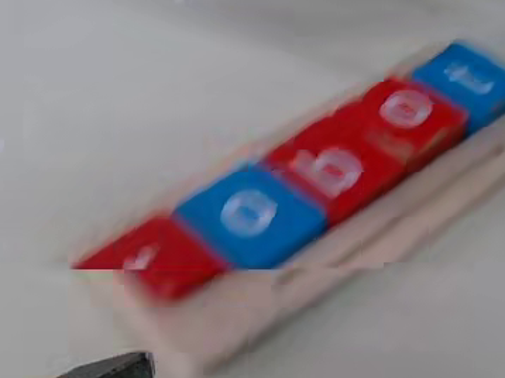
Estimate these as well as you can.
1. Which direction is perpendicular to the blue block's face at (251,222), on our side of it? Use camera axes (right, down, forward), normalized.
[-0.03, -0.72, -0.69]
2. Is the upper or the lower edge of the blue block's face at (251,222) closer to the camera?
The lower edge.
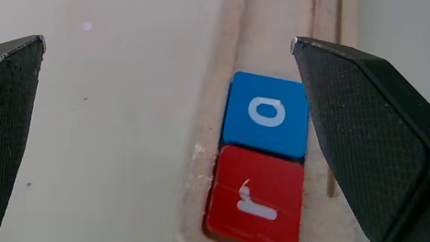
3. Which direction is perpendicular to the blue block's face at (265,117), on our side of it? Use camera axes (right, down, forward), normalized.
[0.03, -0.28, -0.96]
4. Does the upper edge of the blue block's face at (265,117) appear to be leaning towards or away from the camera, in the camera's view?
Away from the camera.
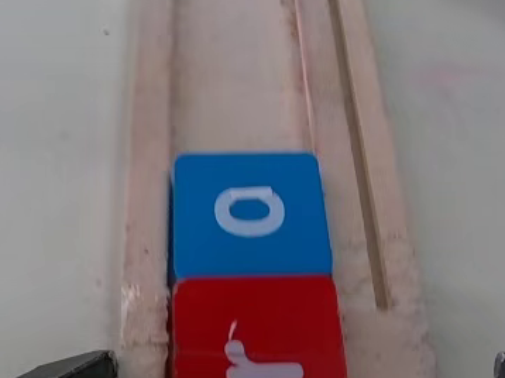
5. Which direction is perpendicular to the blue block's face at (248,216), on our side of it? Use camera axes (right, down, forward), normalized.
[0.02, -0.64, -0.77]
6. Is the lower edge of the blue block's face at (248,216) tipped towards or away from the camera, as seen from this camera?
Towards the camera.
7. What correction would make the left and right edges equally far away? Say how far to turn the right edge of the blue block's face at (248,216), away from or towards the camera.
Turn it towards the camera by 1 degree.
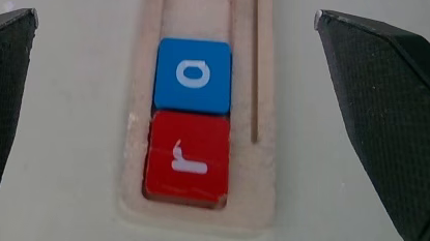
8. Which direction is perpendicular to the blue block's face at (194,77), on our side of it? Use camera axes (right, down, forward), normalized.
[0.08, -0.18, -0.98]
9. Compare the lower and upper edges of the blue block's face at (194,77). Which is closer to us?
The lower edge.
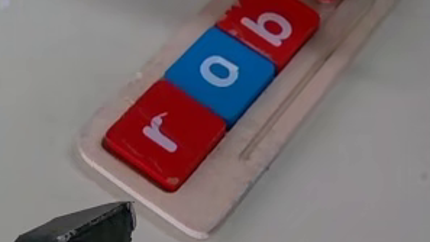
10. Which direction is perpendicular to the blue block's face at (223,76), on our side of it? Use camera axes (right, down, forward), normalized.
[0.08, -0.50, -0.87]
